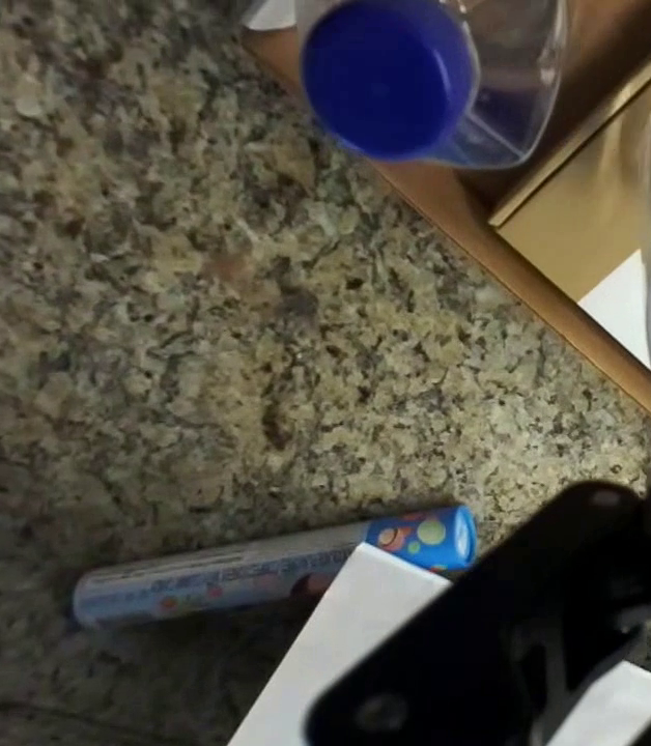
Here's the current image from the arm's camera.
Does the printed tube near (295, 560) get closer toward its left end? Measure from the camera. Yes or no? No.
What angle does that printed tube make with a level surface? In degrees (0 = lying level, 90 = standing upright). 3 degrees.
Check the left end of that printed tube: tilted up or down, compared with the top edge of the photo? Down.
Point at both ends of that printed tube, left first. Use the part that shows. (72, 609) and (474, 520)
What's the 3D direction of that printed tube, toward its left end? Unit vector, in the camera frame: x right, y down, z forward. (-0.88, 0.22, 0.41)
